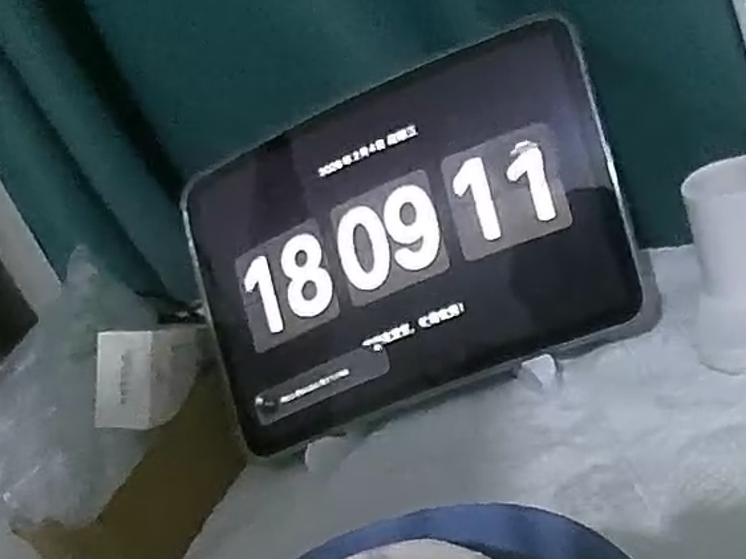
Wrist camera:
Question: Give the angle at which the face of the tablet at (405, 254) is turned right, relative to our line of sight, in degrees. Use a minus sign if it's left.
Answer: -23

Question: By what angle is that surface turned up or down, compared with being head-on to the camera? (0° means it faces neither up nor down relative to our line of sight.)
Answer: up by 5 degrees

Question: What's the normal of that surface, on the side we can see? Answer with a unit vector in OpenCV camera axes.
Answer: x=-0.42, y=-0.05, z=-0.91

